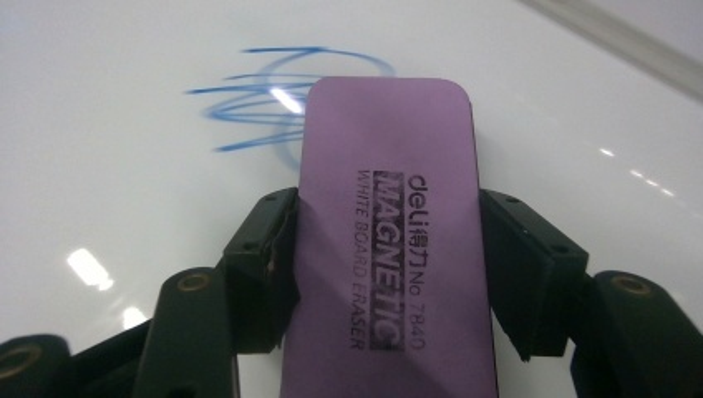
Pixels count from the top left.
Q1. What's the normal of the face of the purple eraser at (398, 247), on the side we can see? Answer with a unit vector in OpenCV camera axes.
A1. [-0.02, -0.31, -0.95]

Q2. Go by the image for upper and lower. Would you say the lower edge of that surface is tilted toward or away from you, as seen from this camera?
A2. toward

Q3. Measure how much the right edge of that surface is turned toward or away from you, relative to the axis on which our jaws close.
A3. toward by 2°

